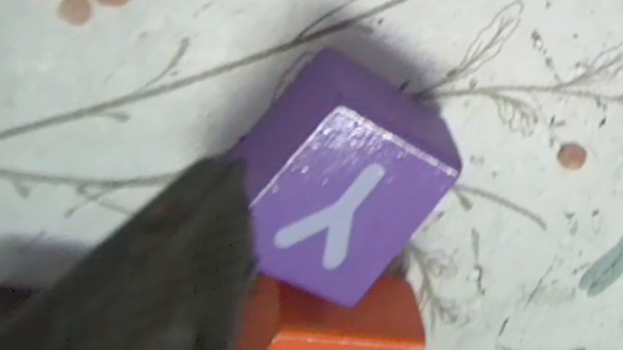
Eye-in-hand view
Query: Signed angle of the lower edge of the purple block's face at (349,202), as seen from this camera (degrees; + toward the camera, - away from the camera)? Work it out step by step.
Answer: Normal (right, down, forward): x=0.14, y=0.65, z=-0.75
Result: -42
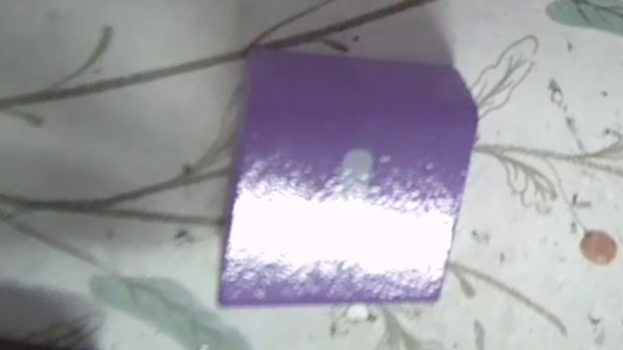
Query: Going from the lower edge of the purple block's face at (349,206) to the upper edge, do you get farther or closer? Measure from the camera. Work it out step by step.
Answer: Normal (right, down, forward): x=0.05, y=0.52, z=-0.85
Result: Closer.
